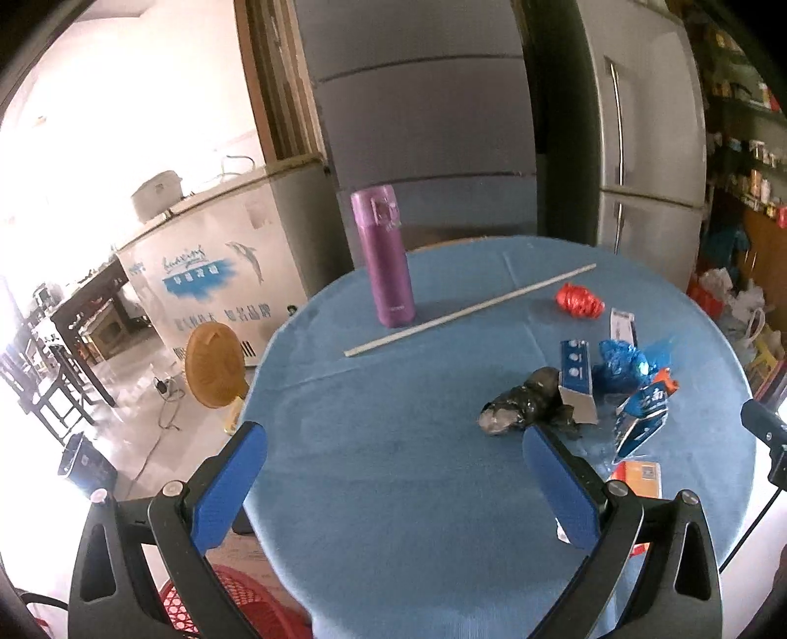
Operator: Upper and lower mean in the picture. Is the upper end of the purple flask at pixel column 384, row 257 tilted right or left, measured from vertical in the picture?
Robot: Left
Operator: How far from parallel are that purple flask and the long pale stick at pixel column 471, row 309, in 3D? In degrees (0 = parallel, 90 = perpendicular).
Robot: 87°
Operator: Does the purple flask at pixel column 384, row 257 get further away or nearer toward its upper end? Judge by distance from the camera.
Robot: Nearer
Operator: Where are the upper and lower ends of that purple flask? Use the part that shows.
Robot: column 367, row 188 and column 401, row 326
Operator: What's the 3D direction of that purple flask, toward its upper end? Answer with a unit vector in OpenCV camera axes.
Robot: (-0.20, -0.80, -0.57)
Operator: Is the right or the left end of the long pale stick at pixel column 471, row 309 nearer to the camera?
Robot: The left end
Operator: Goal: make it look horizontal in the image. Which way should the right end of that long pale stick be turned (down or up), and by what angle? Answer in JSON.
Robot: {"turn": "down", "degrees": 20}
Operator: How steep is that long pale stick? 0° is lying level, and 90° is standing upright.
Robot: 0°
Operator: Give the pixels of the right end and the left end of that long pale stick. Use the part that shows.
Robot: column 596, row 265 and column 344, row 355
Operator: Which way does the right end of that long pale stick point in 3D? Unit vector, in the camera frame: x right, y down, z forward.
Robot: (0.92, -0.32, 0.21)
